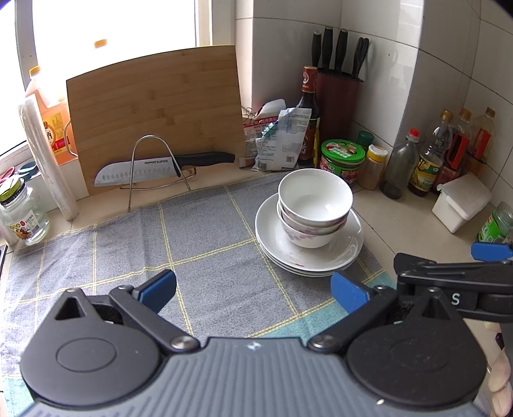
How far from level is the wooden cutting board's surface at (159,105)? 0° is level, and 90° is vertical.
71 deg.
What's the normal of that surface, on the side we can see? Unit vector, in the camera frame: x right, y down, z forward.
x=0.40, y=0.37, z=-0.84
